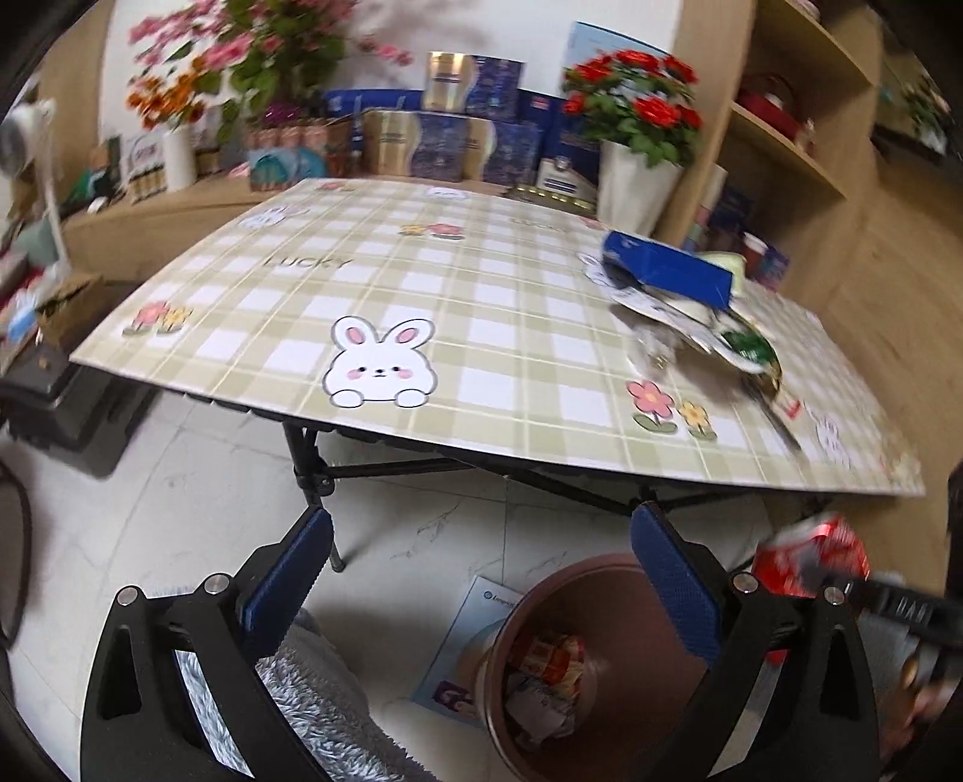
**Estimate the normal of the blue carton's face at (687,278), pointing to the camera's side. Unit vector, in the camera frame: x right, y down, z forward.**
[-0.03, 0.33, -0.94]

